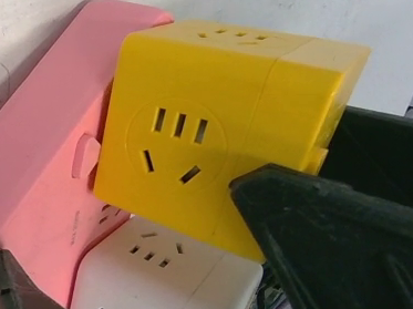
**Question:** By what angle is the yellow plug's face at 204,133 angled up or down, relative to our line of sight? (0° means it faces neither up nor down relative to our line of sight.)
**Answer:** down by 13°

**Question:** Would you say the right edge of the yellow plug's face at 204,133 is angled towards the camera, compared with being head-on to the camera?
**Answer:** yes

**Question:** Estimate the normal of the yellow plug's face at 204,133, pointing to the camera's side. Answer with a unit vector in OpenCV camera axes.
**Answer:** [-0.34, 0.24, -0.91]

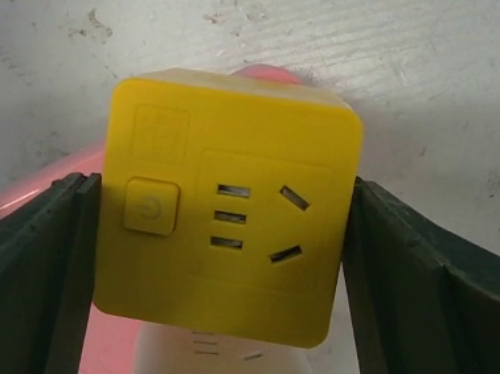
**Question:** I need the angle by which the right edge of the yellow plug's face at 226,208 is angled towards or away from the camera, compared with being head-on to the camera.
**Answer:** towards the camera by 5°

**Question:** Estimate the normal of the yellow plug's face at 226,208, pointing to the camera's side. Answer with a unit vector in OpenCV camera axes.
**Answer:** [-0.05, 0.25, -0.97]

